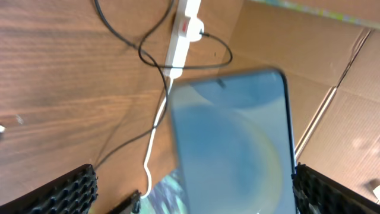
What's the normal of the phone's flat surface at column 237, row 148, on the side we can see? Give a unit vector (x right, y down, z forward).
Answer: [-0.21, 0.14, -0.97]
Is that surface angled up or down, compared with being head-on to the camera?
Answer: Down
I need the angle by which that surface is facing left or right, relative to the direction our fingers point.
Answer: 12 degrees left
